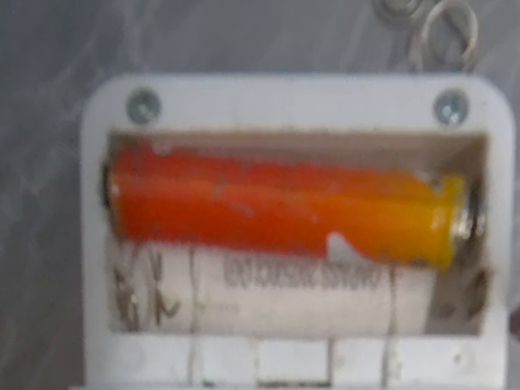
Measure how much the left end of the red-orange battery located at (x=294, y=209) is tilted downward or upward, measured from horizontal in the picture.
6 degrees up.
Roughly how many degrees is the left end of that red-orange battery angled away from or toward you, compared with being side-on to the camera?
5 degrees away.
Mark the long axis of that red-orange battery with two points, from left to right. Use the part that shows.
(x=104, y=189) and (x=479, y=230)
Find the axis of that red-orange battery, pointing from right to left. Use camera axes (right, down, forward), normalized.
[-0.99, -0.08, 0.13]
